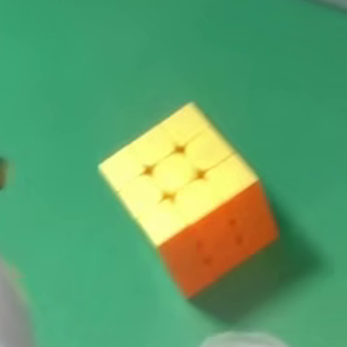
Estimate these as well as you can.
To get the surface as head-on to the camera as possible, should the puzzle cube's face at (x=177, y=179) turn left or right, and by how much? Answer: turn it 14 deg right
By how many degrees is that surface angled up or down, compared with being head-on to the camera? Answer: 28 deg up
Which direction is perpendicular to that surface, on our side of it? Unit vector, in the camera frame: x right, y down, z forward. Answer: x=-0.22, y=-0.46, z=-0.86
